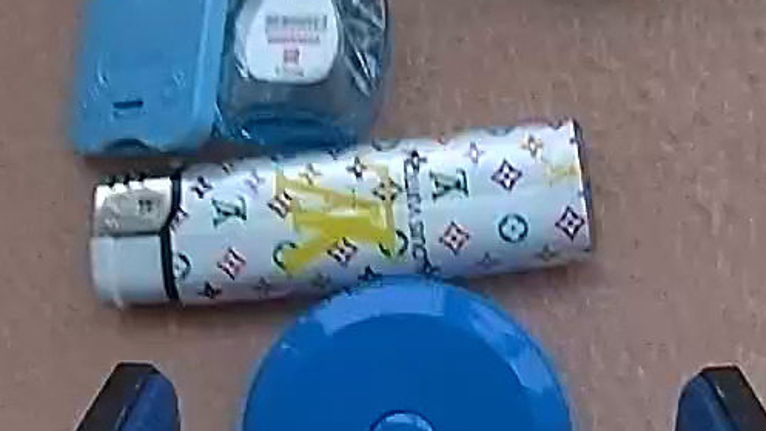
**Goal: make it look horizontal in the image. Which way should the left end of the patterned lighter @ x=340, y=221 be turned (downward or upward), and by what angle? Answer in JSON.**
{"turn": "up", "degrees": 7}

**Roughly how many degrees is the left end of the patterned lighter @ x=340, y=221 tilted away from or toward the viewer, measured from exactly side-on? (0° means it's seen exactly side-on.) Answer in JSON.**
{"direction": "away", "degrees": 10}

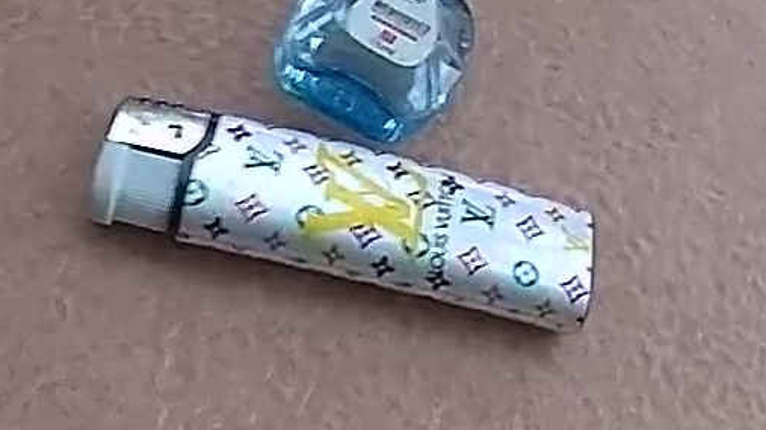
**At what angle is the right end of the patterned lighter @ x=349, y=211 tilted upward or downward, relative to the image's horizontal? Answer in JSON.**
{"direction": "down", "degrees": 14}

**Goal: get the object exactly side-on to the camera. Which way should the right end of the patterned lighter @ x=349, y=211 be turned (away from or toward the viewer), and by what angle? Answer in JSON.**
{"turn": "toward", "degrees": 7}

